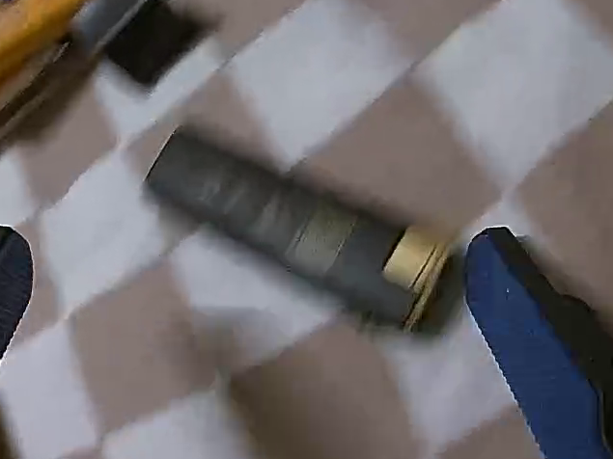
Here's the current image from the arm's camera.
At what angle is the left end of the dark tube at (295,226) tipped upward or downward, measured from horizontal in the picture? Up by 28°
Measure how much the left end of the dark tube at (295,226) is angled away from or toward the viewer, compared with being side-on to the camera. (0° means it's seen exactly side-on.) Away by 29°
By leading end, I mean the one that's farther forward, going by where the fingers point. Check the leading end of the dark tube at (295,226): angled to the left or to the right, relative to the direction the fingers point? Left
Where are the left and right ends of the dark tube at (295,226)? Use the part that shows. (160,151) and (431,295)
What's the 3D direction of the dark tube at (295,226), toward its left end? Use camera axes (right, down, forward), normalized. [-0.79, -0.43, 0.43]
